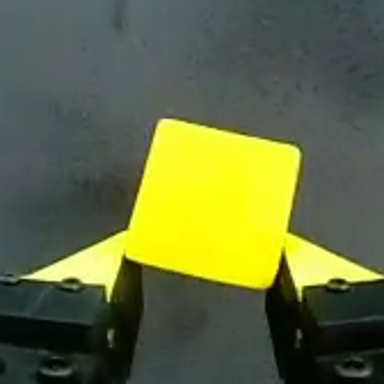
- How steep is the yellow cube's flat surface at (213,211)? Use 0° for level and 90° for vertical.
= 5°
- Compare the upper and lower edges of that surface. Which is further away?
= upper
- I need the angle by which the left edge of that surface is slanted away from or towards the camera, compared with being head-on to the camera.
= away by 1°
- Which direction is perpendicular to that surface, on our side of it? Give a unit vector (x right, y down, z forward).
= (-0.05, -0.19, -0.98)
